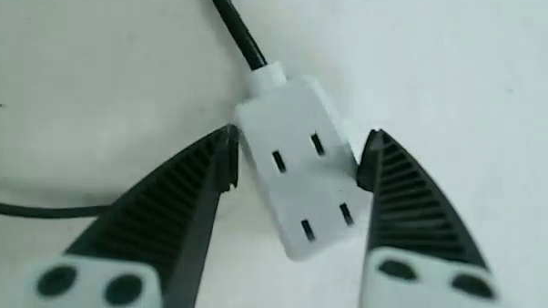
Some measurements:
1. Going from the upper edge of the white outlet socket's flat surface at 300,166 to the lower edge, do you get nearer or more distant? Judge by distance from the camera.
more distant
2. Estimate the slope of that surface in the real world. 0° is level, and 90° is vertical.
11°
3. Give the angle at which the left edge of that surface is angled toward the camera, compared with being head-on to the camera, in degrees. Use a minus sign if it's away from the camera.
9
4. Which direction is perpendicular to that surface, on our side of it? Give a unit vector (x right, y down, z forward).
(0.10, 0.12, -0.99)
